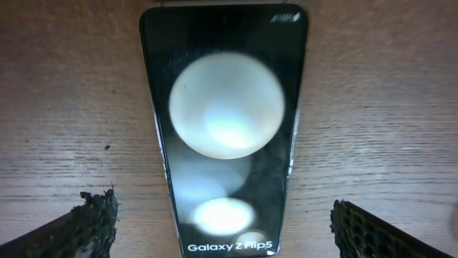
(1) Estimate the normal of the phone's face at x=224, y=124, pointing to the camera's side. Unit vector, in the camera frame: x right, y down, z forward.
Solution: (0.02, 0.44, -0.90)
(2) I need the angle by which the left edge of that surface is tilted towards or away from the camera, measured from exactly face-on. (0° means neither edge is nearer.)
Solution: 0°
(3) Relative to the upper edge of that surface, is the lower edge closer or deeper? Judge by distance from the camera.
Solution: Deeper
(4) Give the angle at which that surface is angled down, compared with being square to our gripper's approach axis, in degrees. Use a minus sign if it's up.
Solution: 0
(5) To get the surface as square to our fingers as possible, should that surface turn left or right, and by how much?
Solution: Turn it 1° left
